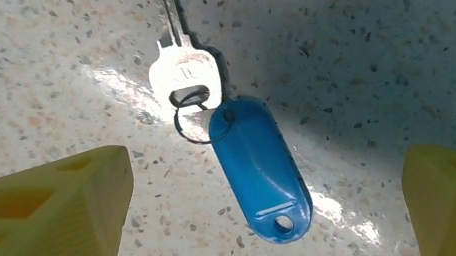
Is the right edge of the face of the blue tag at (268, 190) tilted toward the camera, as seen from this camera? yep
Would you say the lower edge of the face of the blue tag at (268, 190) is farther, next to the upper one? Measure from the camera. yep
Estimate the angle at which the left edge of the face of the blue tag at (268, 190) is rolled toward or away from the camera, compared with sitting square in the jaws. 8° away from the camera
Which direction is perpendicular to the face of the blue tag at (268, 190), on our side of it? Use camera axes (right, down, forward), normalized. x=-0.22, y=0.35, z=-0.91
